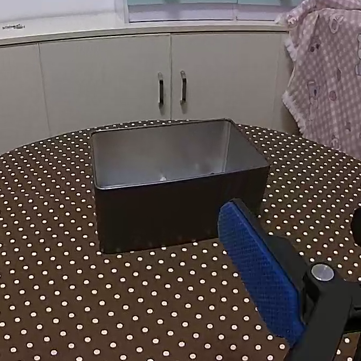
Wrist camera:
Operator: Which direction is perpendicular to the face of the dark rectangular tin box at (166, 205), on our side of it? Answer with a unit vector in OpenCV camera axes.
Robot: (0.29, 0.55, -0.78)
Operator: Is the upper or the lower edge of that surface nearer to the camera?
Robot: the upper edge
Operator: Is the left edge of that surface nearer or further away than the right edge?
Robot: nearer
